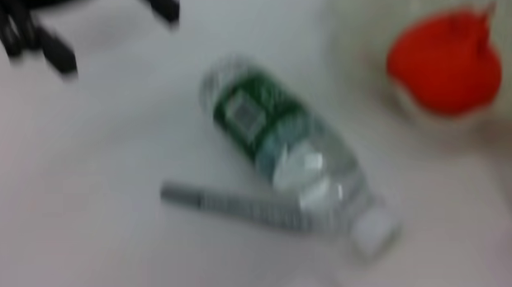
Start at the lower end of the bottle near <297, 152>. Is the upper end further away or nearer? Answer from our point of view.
Further away.
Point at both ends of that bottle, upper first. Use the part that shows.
<216, 64> and <385, 248>
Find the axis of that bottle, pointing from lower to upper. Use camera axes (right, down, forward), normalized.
x=-0.62, y=-0.70, z=0.35
